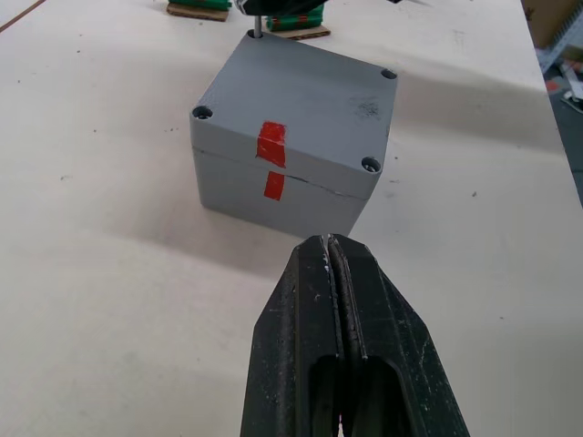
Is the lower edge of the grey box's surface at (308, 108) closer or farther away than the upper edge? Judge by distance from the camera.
closer
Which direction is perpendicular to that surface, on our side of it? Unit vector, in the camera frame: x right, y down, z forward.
x=0.17, y=-0.56, z=-0.81
